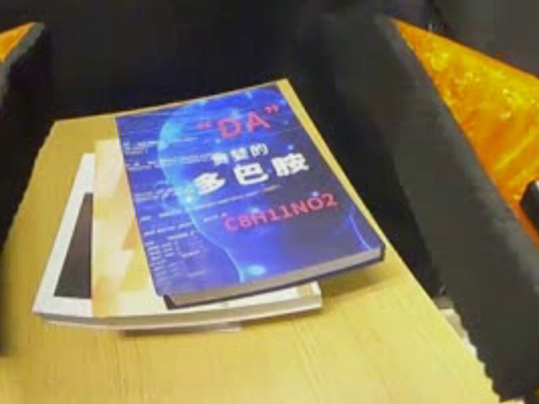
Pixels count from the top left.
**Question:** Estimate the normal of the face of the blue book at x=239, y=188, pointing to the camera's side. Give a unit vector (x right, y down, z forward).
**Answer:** x=-0.17, y=-0.57, z=-0.80

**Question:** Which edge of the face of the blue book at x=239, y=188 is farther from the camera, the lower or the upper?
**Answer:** Upper.

